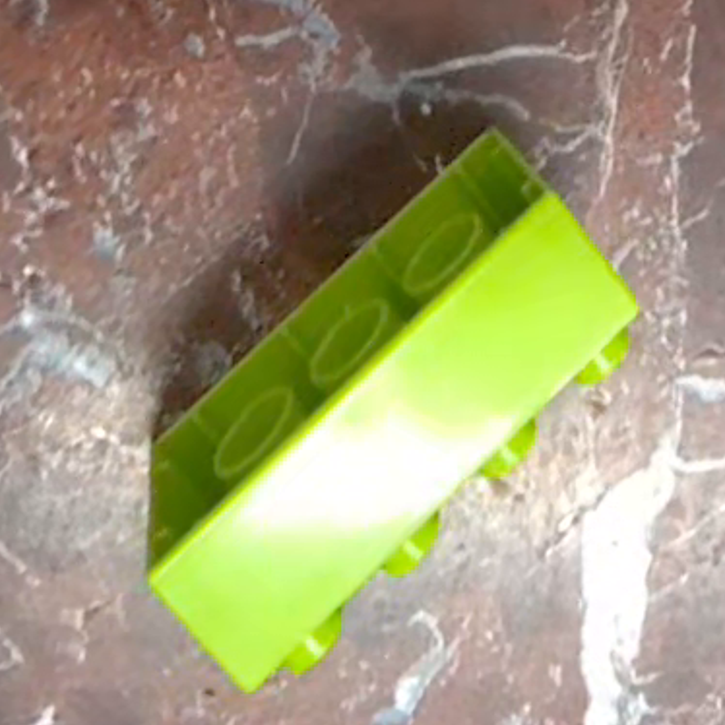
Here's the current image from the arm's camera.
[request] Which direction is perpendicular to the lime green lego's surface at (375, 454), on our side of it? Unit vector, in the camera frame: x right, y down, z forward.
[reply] [0.14, 0.39, -0.91]
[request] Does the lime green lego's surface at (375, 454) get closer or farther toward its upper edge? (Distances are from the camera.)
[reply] Closer
